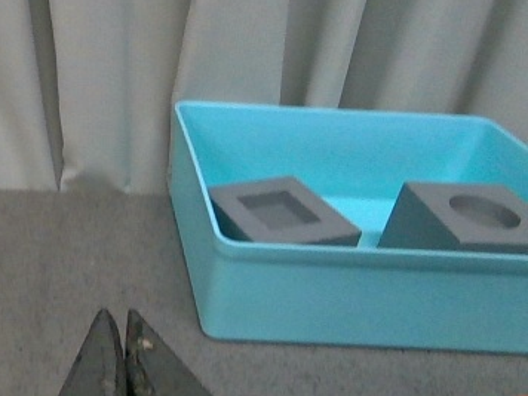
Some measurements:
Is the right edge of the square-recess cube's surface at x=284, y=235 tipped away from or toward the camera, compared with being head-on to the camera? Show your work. Normal (right, down, forward): (0.19, -0.85, -0.48)
Result: Away from the camera.
